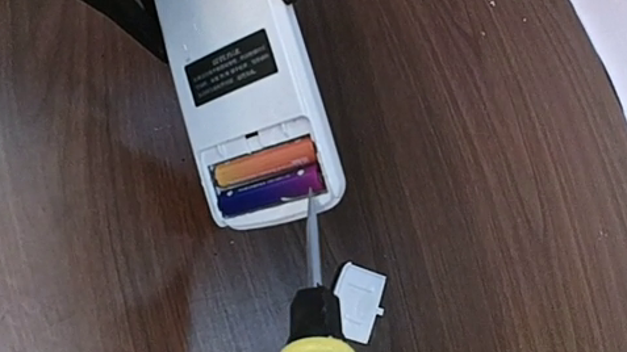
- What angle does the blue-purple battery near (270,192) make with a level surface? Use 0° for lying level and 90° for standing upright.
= 43°
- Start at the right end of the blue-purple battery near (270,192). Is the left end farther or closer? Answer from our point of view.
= Farther
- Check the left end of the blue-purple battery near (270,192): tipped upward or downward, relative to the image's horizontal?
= Down
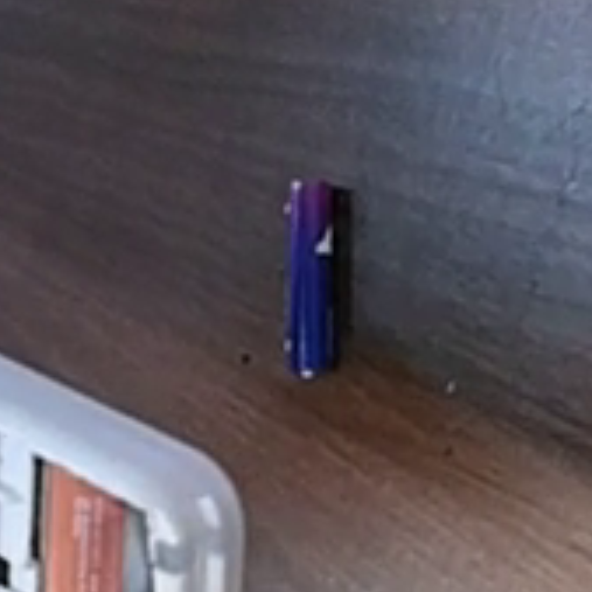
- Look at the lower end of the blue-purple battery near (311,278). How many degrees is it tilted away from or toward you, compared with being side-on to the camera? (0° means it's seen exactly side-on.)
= 6° toward
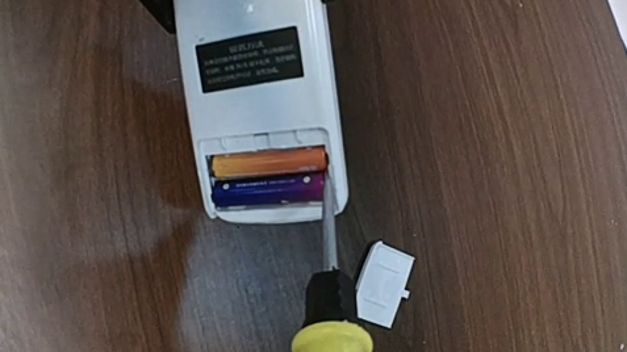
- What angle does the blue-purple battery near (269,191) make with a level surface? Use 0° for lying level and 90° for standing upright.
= 35°
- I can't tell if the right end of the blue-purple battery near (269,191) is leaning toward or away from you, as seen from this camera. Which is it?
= Toward
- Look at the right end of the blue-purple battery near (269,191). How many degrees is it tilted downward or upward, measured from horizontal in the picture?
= 5° up
